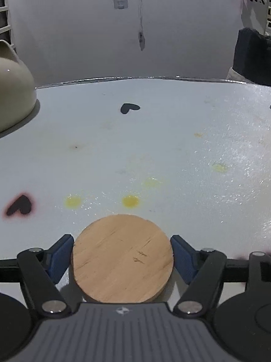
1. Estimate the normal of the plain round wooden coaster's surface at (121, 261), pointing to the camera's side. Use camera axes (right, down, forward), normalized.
x=0.03, y=-0.68, z=-0.73
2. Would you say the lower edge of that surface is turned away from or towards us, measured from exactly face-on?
Towards.
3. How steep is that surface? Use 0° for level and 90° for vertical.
2 degrees.
